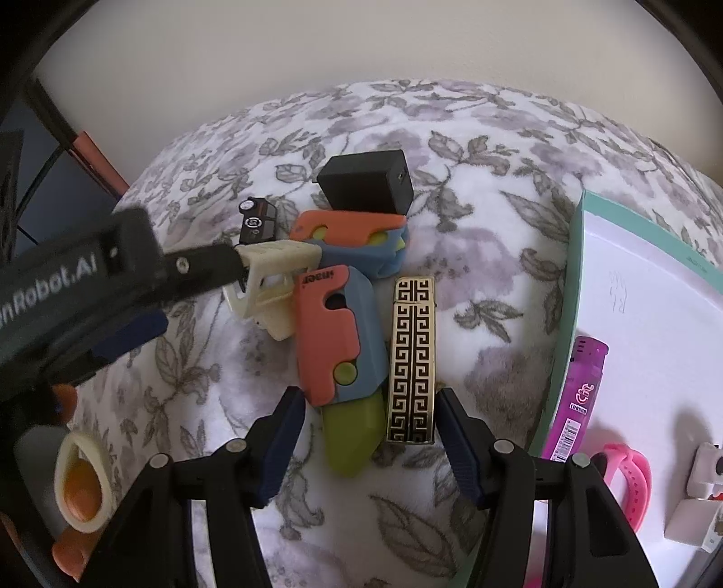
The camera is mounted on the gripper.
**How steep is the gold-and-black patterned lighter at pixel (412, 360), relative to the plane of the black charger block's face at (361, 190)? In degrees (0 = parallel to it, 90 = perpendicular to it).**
67°

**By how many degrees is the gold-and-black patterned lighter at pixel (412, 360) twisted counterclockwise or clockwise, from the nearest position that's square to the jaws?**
4° clockwise

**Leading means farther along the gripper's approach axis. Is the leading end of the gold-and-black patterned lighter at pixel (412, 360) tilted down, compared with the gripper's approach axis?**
no

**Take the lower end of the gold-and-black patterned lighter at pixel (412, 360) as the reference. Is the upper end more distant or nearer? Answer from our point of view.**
more distant

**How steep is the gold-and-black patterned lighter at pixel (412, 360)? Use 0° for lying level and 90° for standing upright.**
2°

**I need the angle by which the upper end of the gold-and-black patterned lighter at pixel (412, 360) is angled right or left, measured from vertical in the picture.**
1° right

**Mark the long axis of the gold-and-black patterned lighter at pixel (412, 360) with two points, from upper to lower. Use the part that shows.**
(413, 276) and (409, 443)

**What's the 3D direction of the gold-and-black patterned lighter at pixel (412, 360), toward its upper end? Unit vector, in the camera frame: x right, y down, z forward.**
[0.07, -0.90, 0.43]

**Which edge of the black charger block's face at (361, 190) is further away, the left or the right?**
the left edge

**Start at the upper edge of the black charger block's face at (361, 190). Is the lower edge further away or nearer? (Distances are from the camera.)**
further away

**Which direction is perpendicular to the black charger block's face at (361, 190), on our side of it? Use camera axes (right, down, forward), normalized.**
[-0.43, 0.74, -0.52]

